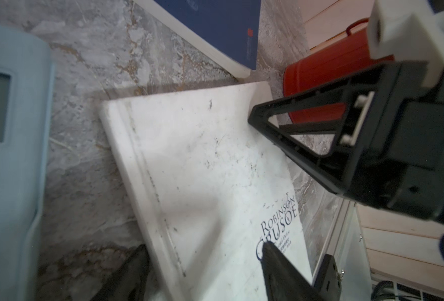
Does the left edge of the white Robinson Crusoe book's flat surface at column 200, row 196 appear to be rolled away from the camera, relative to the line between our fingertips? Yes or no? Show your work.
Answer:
Normal (right, down, forward): [0.70, -0.12, -0.70]
Line between the fingertips: [0.99, 0.00, 0.11]
Result: no
